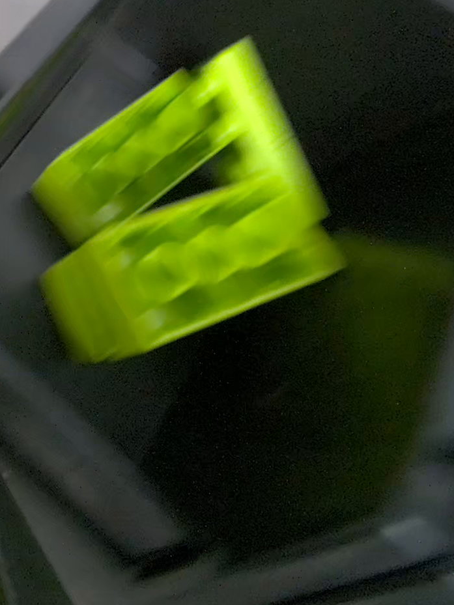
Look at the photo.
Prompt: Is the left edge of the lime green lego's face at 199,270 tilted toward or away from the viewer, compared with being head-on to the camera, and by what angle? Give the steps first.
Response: Normal (right, down, forward): [0.62, -0.18, -0.76]
Result: toward by 37 deg

